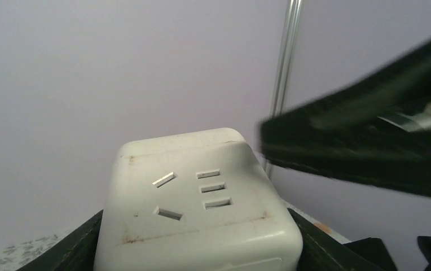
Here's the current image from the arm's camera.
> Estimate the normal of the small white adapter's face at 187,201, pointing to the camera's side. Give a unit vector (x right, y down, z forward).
x=-0.02, y=-0.83, z=-0.55
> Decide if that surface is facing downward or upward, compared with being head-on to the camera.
Upward.
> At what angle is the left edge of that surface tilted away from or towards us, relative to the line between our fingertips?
Away from us by 3°.
